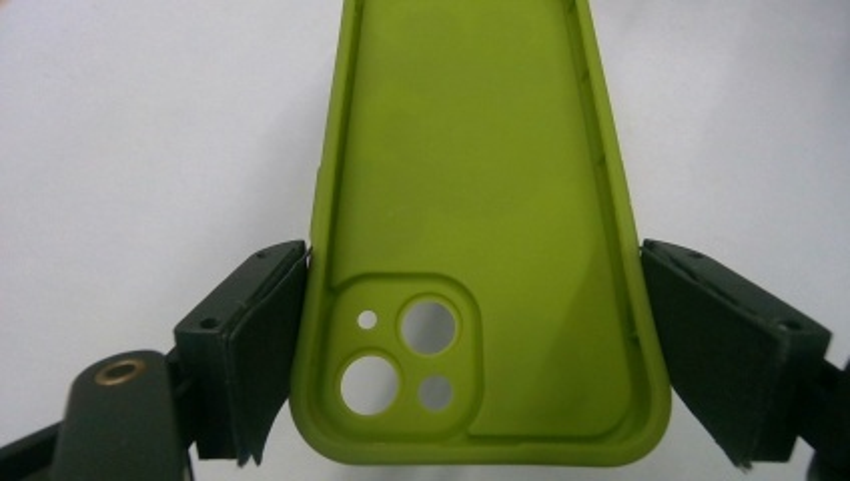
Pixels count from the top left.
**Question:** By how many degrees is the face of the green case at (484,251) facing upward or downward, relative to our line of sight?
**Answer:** Upward by 22°

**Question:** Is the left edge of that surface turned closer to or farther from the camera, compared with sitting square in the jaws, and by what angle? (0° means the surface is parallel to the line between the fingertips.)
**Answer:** 0°

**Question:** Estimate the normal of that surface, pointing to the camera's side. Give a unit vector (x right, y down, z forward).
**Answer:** x=0.00, y=-0.40, z=-0.92

